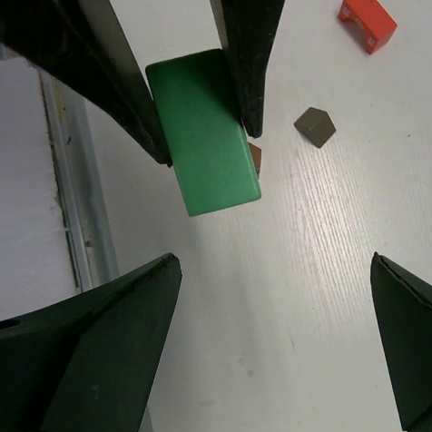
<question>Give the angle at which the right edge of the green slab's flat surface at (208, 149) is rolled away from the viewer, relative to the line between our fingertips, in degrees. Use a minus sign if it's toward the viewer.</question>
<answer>4</answer>
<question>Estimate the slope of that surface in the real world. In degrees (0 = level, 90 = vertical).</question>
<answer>17 degrees</answer>
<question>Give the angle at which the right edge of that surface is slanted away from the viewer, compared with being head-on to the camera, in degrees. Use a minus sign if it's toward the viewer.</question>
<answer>-8</answer>
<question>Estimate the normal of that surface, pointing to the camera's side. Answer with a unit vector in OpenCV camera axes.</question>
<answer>[-0.13, 0.18, -0.97]</answer>
